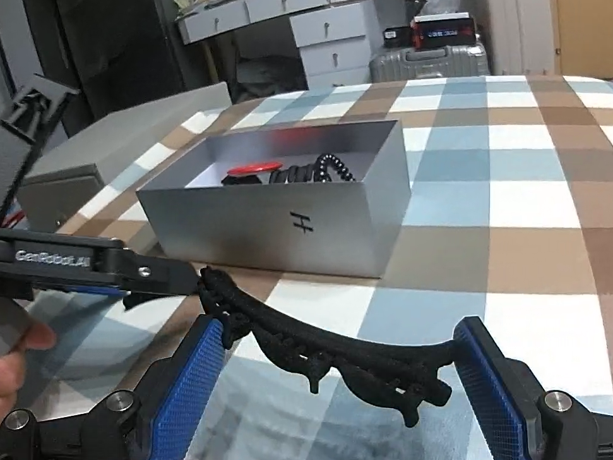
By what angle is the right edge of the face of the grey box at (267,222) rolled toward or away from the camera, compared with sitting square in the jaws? 19 degrees toward.
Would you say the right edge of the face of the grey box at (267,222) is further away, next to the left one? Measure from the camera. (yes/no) No.
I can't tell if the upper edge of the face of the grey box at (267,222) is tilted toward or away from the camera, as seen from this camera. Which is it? Toward.
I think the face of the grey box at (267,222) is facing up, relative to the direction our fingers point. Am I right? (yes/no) No.
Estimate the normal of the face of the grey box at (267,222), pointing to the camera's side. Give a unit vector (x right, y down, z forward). x=-0.39, y=0.57, z=-0.72
